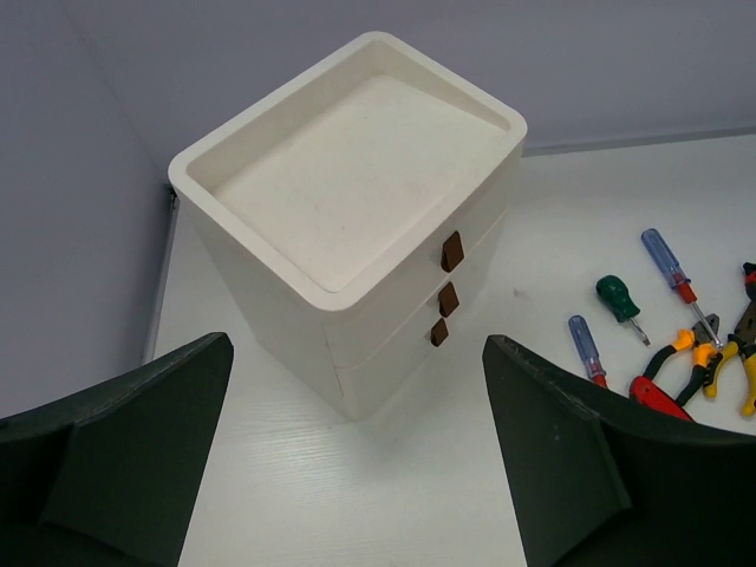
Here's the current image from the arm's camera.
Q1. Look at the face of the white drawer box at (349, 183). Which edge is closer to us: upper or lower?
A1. lower

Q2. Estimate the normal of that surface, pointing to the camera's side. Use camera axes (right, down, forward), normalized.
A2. x=-0.04, y=-0.55, z=-0.83

